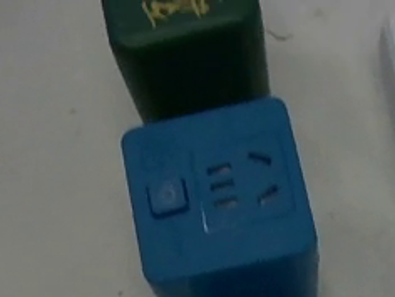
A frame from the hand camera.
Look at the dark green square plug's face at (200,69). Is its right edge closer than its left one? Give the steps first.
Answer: Normal (right, down, forward): (0.19, 0.79, -0.59)
Result: Nope
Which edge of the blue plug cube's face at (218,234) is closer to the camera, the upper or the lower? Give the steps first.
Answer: Normal (right, down, forward): (-0.16, -0.53, -0.83)
Result: Lower
